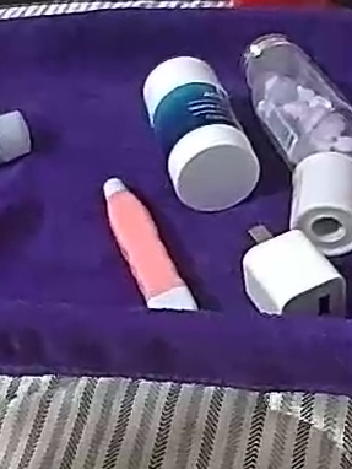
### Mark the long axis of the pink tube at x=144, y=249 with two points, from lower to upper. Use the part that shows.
x=179, y=319 and x=108, y=179

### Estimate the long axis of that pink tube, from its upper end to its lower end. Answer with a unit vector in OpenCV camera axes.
x=0.35, y=0.62, z=-0.70

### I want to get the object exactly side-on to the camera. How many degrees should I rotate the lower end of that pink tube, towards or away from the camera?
turn it away from the camera by 45 degrees

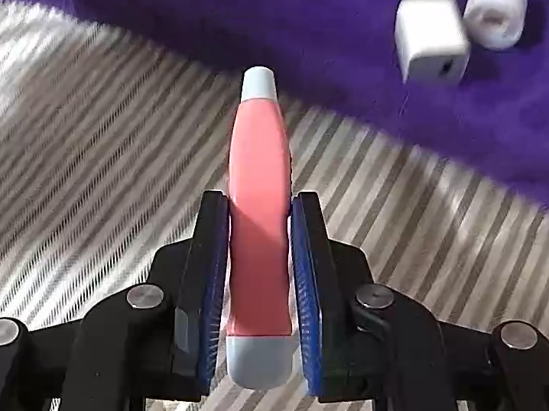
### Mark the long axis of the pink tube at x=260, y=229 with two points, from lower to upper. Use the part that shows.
x=260, y=389 and x=260, y=67

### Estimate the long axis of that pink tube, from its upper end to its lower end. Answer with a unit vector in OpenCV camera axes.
x=0.01, y=0.98, z=-0.21

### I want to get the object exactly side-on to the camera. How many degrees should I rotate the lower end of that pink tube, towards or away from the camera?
turn it away from the camera by 10 degrees

